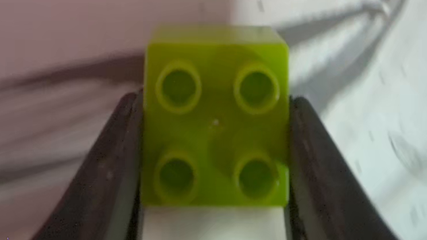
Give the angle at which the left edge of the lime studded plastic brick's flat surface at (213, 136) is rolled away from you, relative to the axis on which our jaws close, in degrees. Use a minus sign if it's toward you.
-1

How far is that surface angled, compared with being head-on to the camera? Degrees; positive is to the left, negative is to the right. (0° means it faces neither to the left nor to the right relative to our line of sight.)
-1

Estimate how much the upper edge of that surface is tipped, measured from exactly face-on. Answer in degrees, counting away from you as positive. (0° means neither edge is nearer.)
-23

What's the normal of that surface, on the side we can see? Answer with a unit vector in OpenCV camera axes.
x=0.02, y=0.36, z=-0.93

